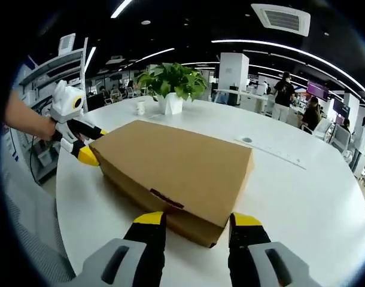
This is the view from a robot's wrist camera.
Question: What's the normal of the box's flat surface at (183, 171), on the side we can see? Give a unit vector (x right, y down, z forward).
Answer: [-0.03, -0.86, -0.51]

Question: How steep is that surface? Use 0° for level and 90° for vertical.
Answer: 2 deg.

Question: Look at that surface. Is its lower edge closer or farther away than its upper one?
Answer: Closer.

